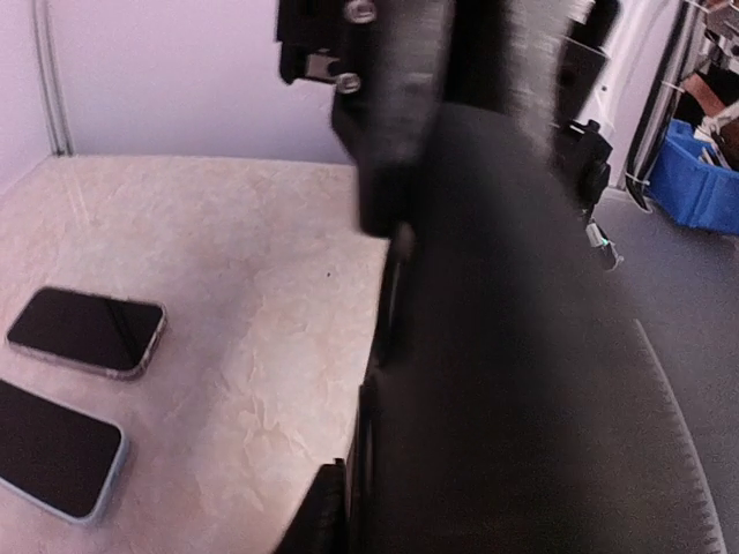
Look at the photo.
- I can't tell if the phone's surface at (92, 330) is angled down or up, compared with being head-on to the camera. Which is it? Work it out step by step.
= Normal (right, down, forward): x=0.11, y=-0.74, z=-0.67
Result: Up.
